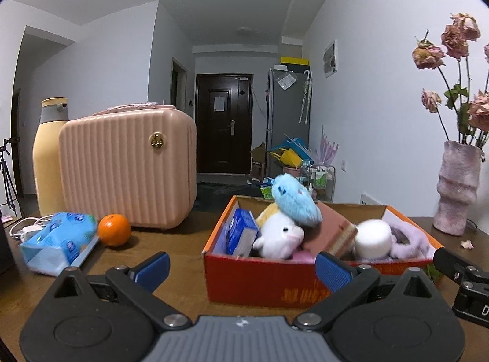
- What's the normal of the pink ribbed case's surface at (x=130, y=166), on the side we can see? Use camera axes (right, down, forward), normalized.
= (0.03, 0.22, -0.98)
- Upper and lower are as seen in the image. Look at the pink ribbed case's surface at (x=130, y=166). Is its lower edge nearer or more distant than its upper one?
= more distant
